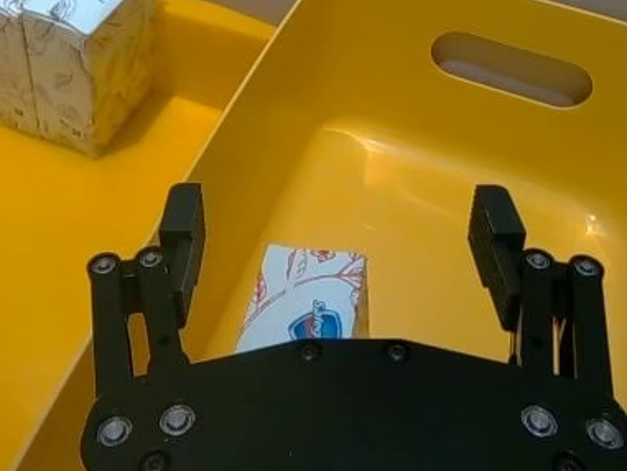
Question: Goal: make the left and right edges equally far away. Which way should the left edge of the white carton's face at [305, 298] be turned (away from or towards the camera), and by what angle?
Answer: 0°

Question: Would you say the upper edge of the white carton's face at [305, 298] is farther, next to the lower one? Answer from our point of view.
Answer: yes

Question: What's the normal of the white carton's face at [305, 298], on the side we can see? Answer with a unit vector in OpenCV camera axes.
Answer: x=0.01, y=-0.54, z=-0.84

